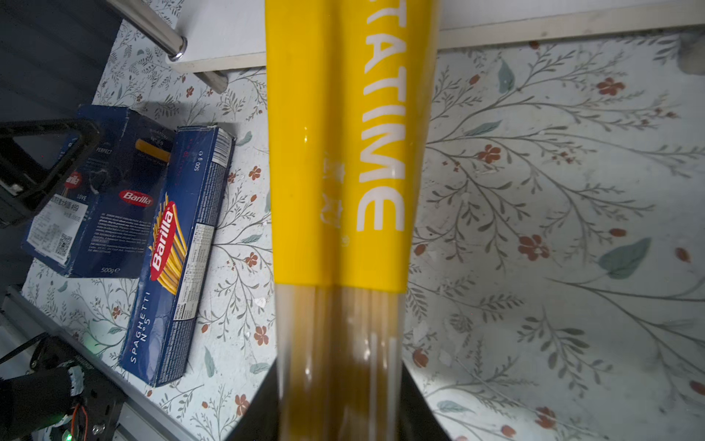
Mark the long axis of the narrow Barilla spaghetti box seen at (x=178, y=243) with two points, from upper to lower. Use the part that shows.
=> (x=206, y=123) and (x=144, y=387)
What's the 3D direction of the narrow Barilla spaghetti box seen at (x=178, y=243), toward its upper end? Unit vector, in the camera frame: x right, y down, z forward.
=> x=0.14, y=-0.98, z=0.15
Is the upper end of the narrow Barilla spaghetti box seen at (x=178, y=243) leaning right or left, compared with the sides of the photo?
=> right
